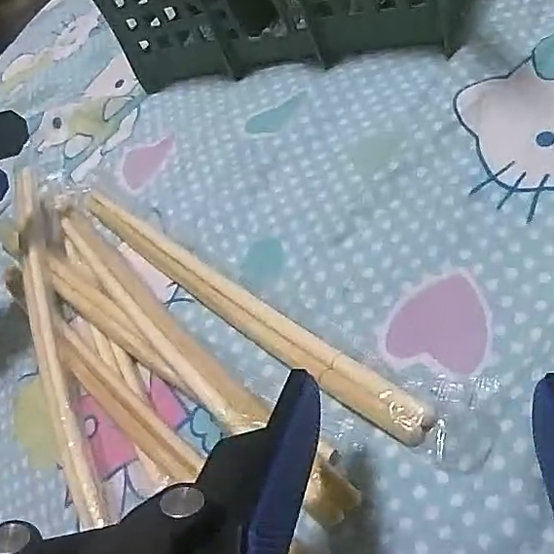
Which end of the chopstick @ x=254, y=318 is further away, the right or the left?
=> left
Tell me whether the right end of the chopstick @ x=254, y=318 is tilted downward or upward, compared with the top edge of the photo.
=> down
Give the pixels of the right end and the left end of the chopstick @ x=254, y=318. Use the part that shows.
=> x=428, y=430 and x=88, y=196
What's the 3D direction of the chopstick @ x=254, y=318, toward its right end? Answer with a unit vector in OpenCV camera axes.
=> [0.64, 0.37, -0.68]
